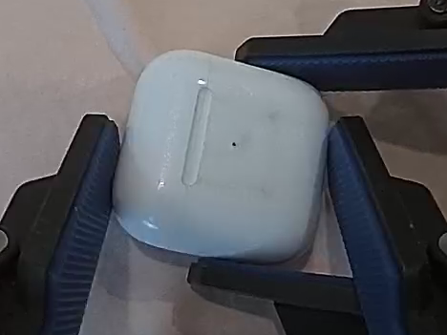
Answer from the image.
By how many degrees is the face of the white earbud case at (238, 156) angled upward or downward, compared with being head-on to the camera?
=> 13 deg up
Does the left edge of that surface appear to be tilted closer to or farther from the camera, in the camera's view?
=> Closer
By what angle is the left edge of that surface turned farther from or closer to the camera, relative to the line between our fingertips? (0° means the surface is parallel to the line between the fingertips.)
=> 10 deg closer
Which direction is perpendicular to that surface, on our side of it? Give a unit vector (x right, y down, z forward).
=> (0.20, -0.20, -0.96)
